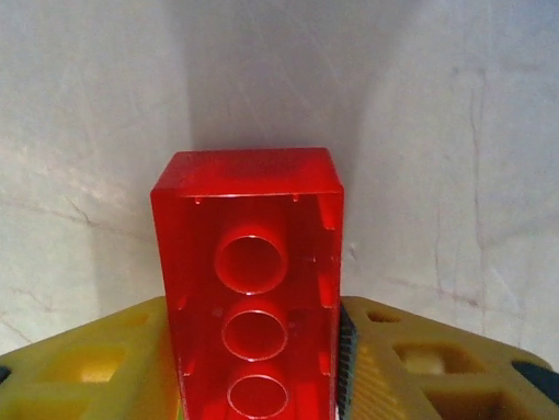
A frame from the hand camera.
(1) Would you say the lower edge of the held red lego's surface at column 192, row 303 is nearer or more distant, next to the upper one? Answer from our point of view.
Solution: More distant.
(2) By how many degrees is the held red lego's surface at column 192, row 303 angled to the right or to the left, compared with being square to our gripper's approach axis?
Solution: 0°.
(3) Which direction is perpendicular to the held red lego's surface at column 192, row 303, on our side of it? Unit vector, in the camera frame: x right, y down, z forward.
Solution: [0.05, 0.43, -0.90]
